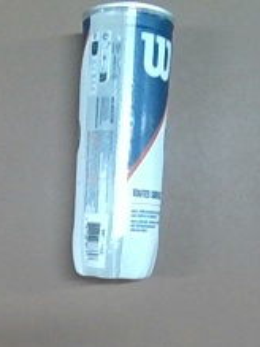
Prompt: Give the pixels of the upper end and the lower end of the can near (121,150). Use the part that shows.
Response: (132,1) and (110,278)

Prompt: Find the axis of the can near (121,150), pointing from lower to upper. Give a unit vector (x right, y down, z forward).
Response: x=0.08, y=-0.99, z=0.09

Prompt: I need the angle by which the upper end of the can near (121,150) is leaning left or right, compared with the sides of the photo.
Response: right by 5°

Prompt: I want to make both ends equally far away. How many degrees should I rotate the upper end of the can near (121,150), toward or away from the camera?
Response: turn it toward the camera by 7°

